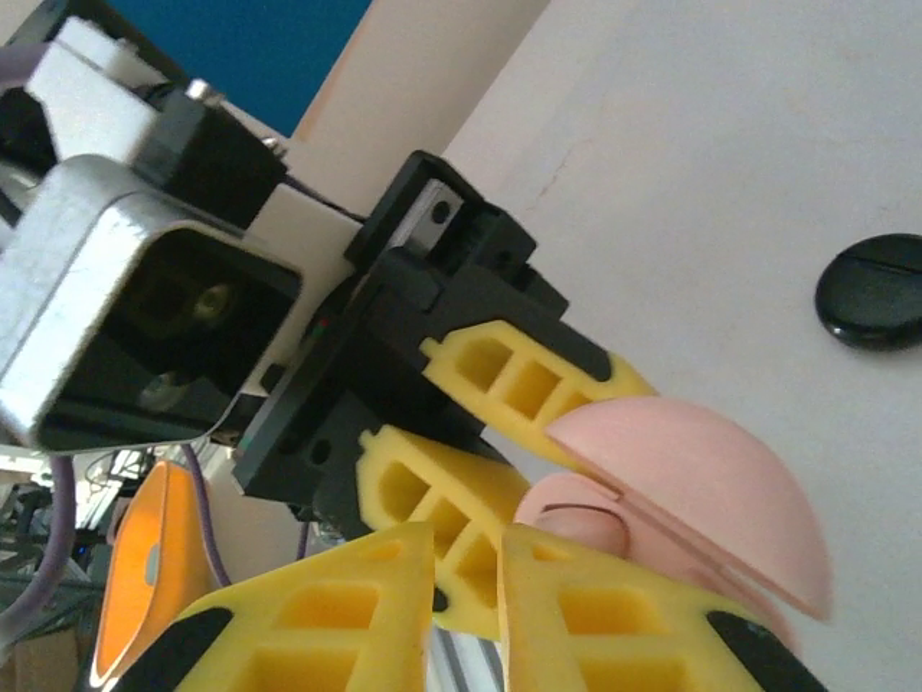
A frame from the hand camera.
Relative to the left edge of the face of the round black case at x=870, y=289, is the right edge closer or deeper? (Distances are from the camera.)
closer
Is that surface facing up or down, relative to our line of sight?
up
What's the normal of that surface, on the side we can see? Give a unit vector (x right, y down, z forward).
[-0.74, -0.33, -0.59]
